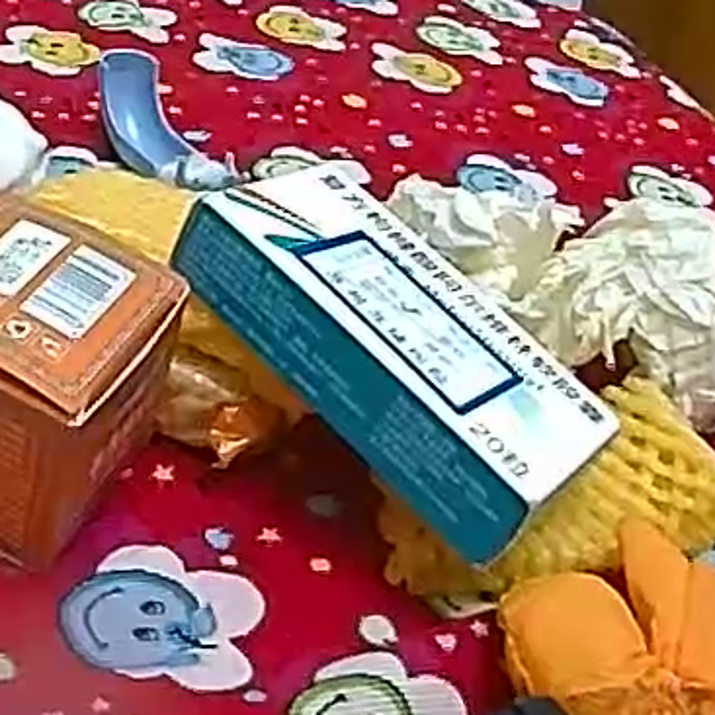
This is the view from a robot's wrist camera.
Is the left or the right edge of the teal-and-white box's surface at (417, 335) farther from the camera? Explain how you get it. Normal (right, down, forward): (0.47, -0.71, -0.53)
Result: The right edge
